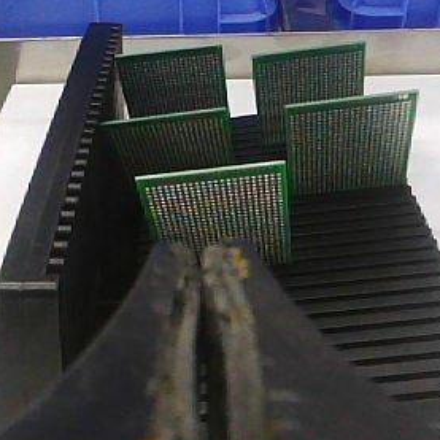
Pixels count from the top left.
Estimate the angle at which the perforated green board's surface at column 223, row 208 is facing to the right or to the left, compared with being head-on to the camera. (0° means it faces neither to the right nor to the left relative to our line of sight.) right by 8 deg
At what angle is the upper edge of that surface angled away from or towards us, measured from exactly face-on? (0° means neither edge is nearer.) towards by 52 deg
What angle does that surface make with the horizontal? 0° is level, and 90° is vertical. 73 deg
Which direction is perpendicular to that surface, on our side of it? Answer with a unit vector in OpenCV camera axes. (0.08, 0.79, -0.61)
